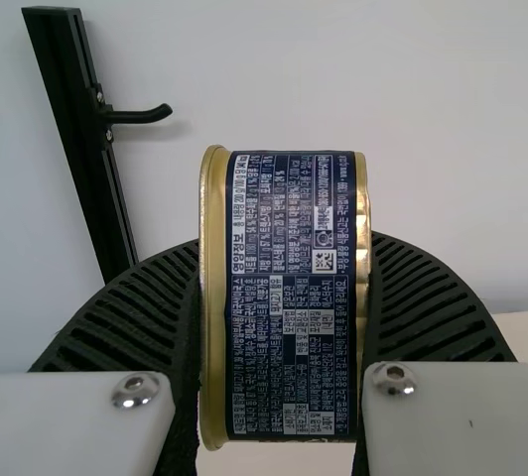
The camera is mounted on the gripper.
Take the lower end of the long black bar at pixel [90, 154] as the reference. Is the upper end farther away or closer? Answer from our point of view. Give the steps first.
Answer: Ends: upper [51, 7]; lower [121, 278]
Axis, lower to upper (right, down, forward): (0.00, -0.83, -0.56)
Result: Closer
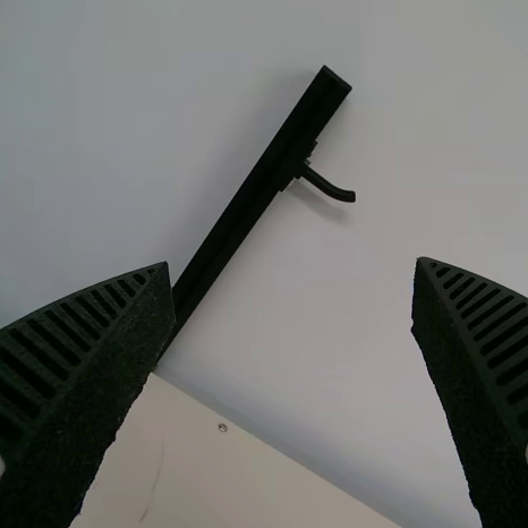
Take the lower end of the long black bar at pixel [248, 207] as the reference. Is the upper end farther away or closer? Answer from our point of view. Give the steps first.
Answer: Ends: upper [340, 77]; lower [158, 336]
Axis, lower to upper (right, down, forward): (0.55, -0.74, -0.39)
Result: Closer
